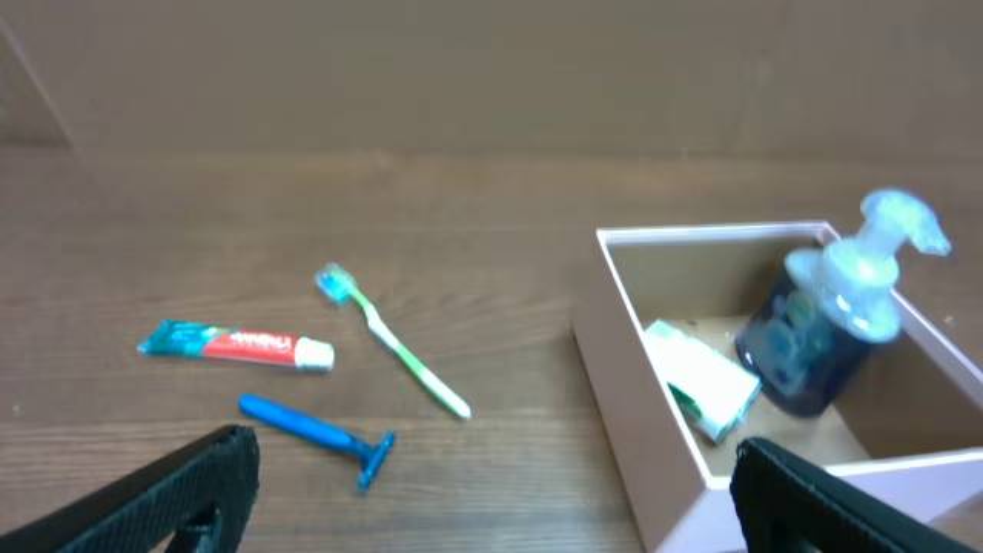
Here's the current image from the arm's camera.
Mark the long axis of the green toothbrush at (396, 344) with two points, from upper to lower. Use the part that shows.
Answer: (324, 268) and (467, 420)
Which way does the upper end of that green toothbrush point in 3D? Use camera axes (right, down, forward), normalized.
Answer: x=-0.66, y=-0.53, z=0.53
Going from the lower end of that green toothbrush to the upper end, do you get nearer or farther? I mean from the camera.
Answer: Farther.
